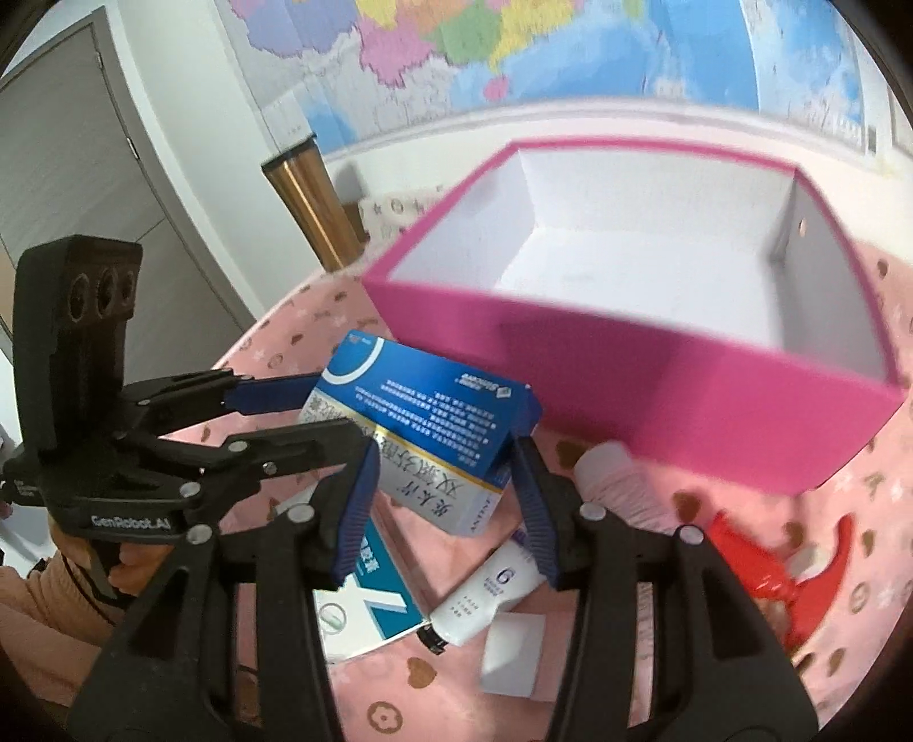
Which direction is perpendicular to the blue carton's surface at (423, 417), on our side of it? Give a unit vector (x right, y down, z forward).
(-0.38, -0.42, -0.83)
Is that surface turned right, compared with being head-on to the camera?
Nope
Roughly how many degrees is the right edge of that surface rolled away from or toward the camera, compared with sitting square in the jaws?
Toward by 25 deg
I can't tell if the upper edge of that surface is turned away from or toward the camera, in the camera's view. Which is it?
Away
